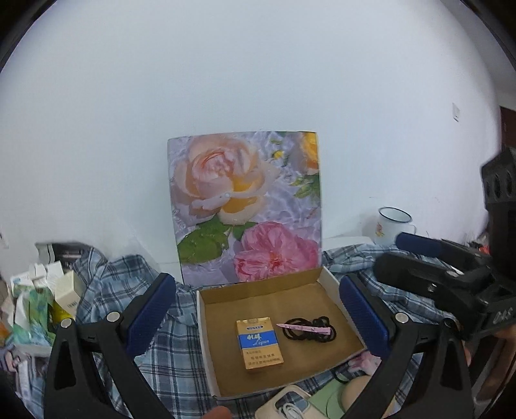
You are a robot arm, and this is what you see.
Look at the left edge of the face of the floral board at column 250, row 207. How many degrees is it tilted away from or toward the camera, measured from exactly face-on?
Toward the camera by 7 deg
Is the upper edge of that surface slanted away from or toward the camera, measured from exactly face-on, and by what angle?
Toward the camera by 5 deg
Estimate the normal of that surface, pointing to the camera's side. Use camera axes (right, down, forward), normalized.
x=0.16, y=0.09, z=-0.98
